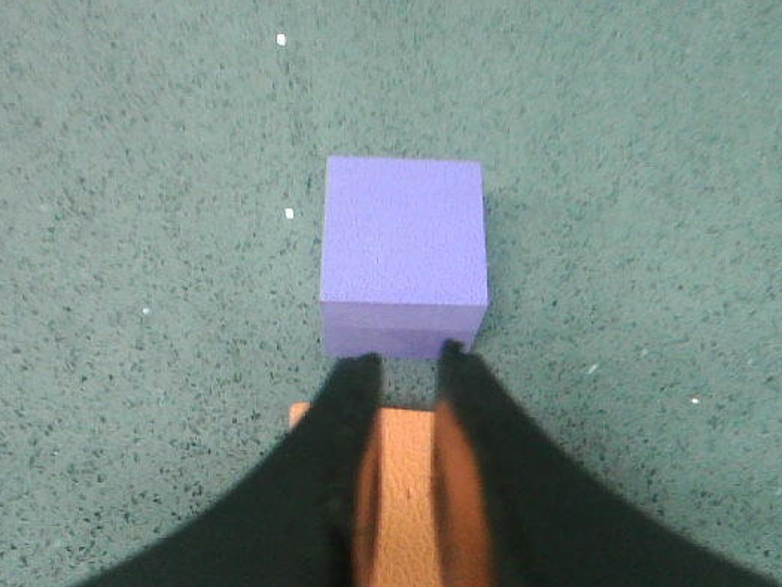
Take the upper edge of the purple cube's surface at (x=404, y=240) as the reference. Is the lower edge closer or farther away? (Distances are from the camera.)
closer
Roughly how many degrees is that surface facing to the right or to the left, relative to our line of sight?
to the right by 2 deg
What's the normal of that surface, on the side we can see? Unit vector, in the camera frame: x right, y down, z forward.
[0.02, -0.39, -0.92]
